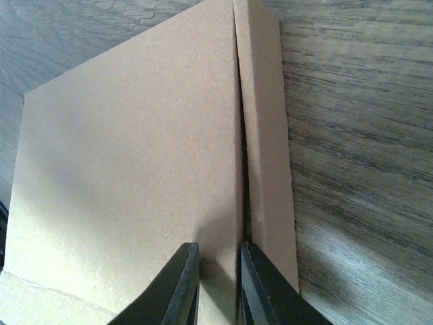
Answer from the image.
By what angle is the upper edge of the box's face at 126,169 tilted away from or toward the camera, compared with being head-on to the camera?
Away from the camera by 5 deg

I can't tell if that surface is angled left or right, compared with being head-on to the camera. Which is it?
Left

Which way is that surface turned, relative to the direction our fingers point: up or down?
Up

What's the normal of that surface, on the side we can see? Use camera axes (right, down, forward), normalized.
x=-0.55, y=-0.07, z=-0.83

